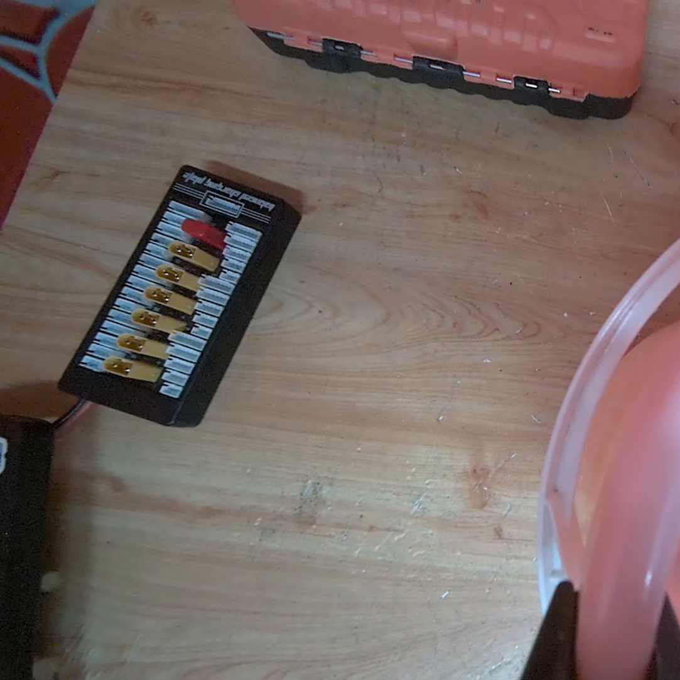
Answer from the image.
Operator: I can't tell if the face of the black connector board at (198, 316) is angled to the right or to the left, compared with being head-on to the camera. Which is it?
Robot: To the left
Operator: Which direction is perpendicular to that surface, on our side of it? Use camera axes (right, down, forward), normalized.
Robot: x=-0.43, y=-0.22, z=-0.87
